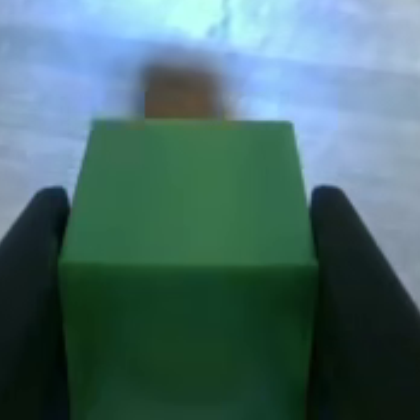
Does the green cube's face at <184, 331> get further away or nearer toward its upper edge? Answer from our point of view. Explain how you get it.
Normal (right, down, forward): (0.05, 0.54, -0.84)
Result: nearer
